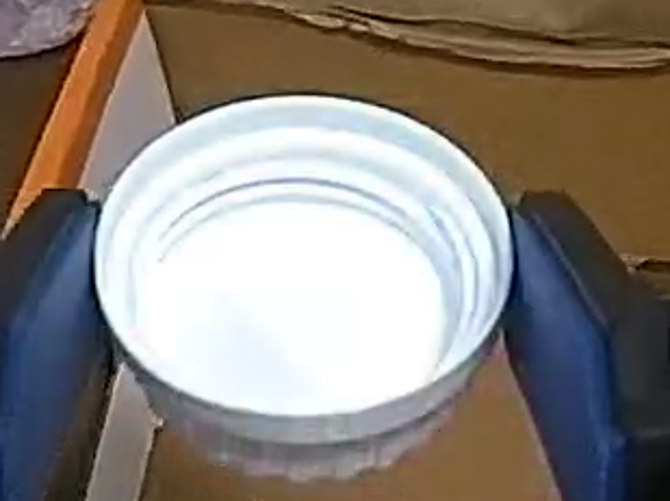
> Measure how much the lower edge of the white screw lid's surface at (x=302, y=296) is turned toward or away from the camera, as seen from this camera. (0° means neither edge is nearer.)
toward by 33 degrees
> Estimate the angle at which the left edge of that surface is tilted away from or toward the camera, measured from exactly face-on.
toward by 1 degree
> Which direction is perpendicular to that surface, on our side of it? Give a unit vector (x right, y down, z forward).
(0.03, -0.56, -0.83)
